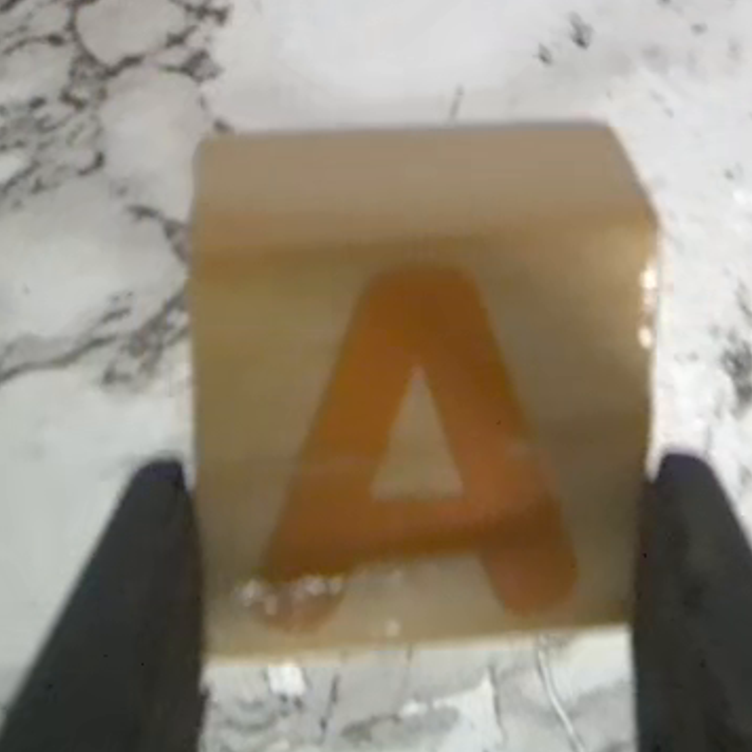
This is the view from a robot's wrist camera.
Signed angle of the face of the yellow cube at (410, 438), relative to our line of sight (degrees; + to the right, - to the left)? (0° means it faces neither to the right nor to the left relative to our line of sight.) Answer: 6
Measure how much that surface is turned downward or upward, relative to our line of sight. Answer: down by 35 deg
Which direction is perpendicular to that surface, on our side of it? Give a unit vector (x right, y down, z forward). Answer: (0.07, 0.55, -0.83)
